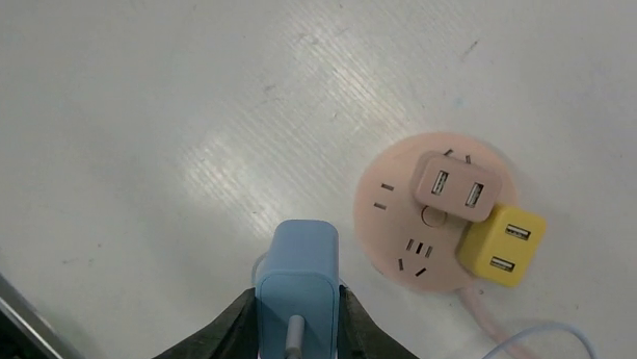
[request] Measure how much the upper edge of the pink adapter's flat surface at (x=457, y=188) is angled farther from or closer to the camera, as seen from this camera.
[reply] Closer to the camera by 5°
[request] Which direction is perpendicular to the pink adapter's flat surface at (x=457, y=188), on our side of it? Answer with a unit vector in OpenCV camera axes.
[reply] [-0.18, 0.06, -0.98]
